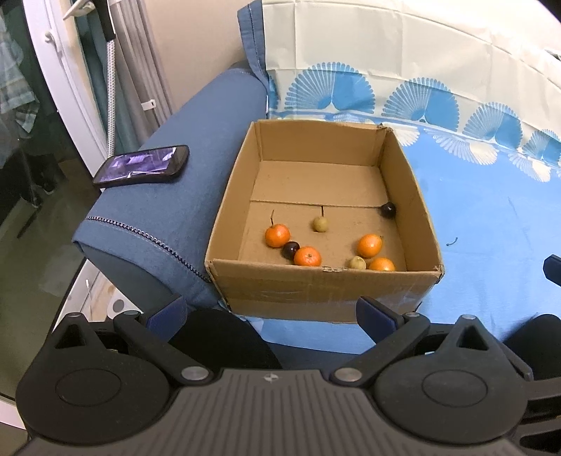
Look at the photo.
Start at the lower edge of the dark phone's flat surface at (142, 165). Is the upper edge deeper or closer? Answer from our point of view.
Deeper
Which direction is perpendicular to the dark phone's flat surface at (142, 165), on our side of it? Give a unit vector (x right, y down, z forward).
[0.01, -0.63, -0.77]
